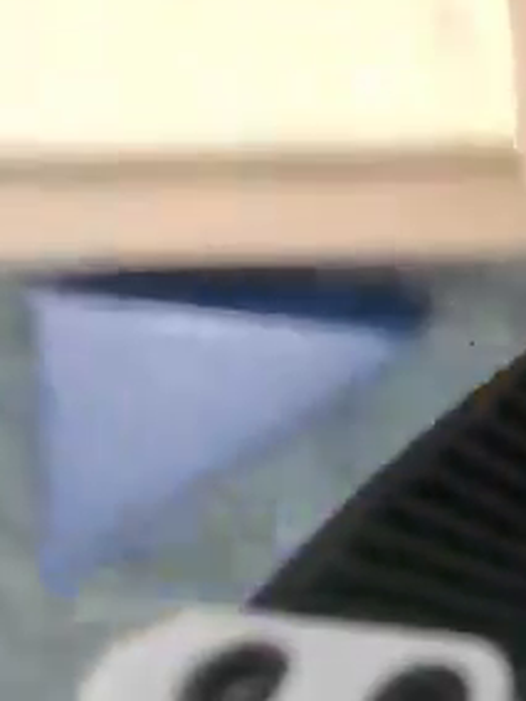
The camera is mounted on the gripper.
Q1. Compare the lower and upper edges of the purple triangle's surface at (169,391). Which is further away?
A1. the lower edge

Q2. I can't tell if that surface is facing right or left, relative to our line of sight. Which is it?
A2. left

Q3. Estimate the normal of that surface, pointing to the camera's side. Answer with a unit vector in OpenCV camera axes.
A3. [-0.37, 0.54, -0.76]

